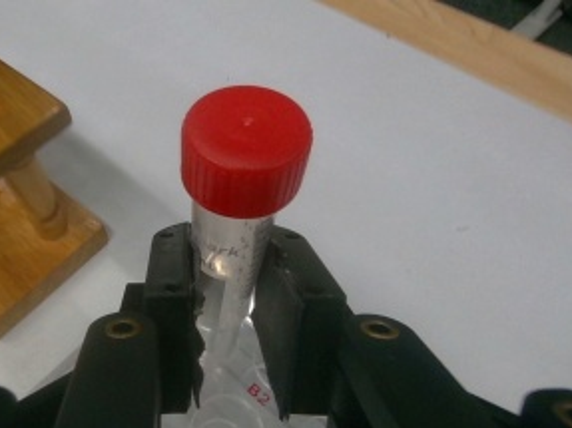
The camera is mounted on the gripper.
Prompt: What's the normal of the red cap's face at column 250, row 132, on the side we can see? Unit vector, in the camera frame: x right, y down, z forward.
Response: (0.18, -0.57, -0.80)

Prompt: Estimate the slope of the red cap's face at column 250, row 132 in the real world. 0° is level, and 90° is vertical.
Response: 0 degrees.

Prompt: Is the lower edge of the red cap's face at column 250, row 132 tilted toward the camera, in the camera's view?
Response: Yes.

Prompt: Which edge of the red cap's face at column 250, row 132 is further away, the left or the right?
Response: The right edge.

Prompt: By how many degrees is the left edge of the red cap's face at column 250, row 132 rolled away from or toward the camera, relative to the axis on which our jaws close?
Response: 1 degree away from the camera.

